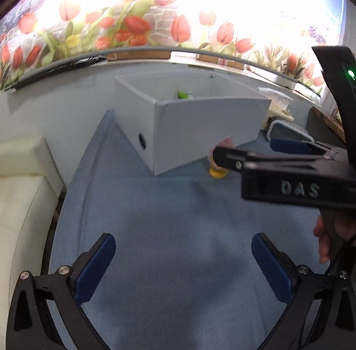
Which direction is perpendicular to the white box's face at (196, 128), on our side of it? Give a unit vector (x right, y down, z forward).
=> [0.55, 0.63, -0.55]
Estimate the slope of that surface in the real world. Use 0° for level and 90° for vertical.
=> 90 degrees
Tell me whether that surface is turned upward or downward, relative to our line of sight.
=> downward
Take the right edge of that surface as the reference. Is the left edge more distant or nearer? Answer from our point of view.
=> nearer
